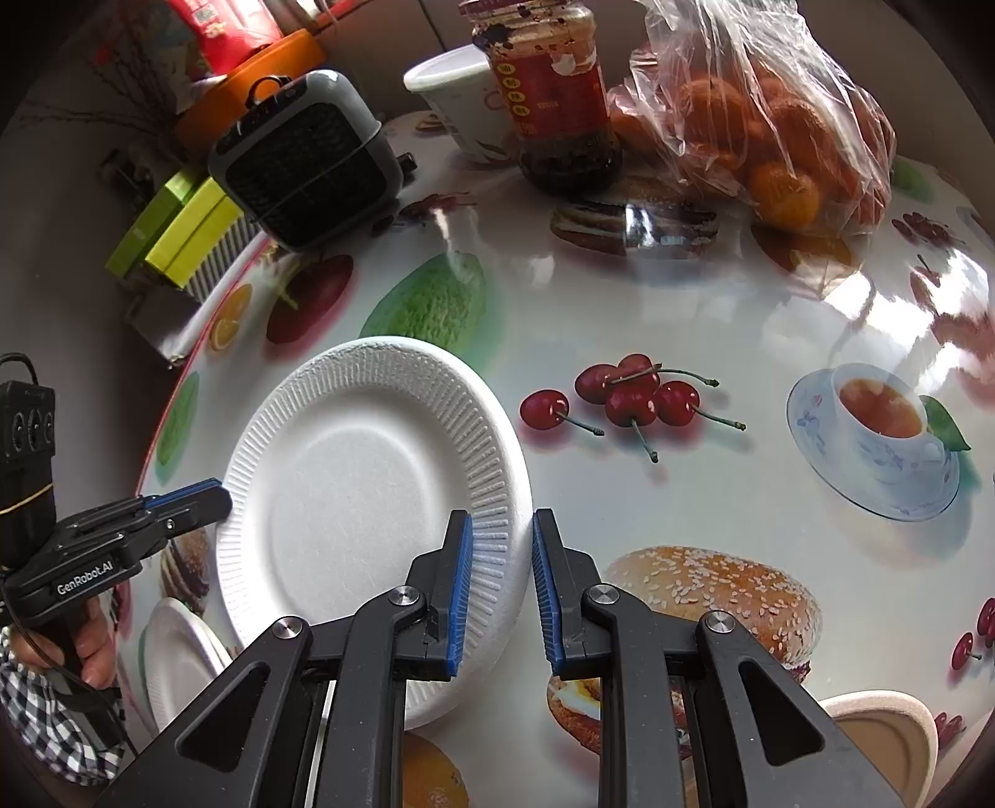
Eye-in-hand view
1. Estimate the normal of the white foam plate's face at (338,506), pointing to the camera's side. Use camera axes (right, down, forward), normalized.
[-0.30, -0.37, -0.88]
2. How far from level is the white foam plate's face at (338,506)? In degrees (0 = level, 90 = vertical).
3°
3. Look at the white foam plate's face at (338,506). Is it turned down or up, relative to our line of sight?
Up
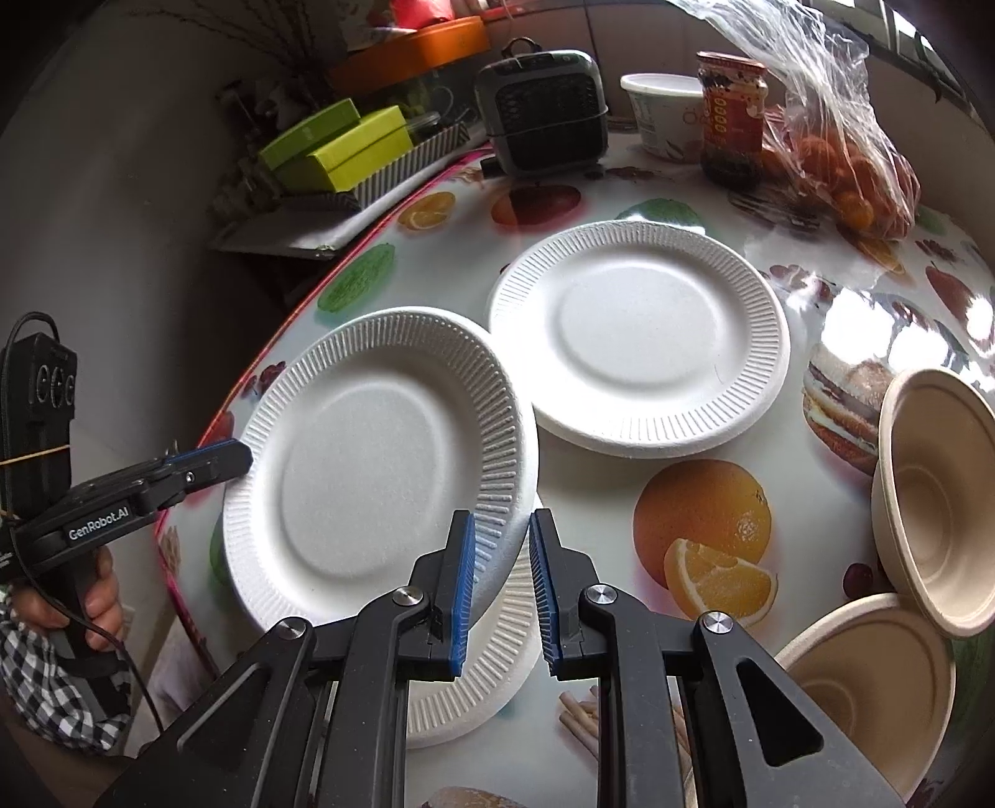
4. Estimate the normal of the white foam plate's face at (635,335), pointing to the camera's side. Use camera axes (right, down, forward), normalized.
[-0.26, -0.48, -0.84]
